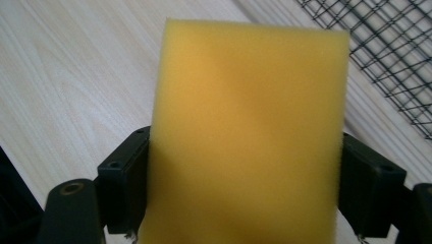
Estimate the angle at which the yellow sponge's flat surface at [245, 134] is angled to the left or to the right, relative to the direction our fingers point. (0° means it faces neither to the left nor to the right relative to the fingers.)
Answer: 4 degrees to the left.
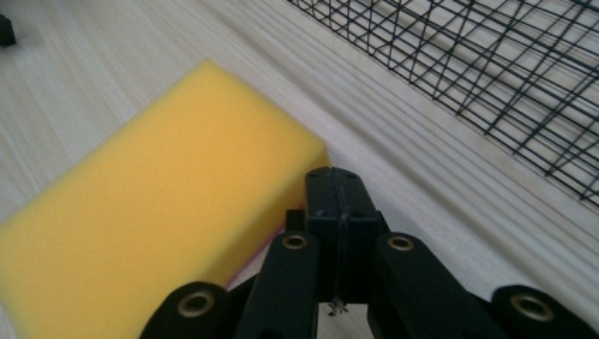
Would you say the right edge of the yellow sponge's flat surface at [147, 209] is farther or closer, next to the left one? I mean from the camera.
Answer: Closer.
